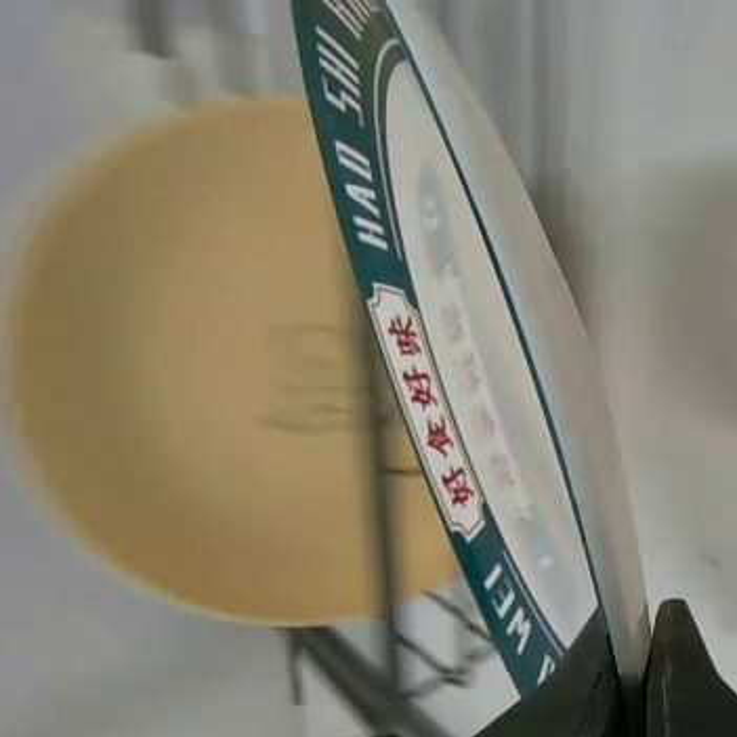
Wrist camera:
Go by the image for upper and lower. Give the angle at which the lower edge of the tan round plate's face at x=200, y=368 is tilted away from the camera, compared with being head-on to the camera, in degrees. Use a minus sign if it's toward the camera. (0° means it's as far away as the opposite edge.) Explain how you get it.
Normal (right, down, forward): x=0.11, y=0.23, z=-0.97
Result: 14
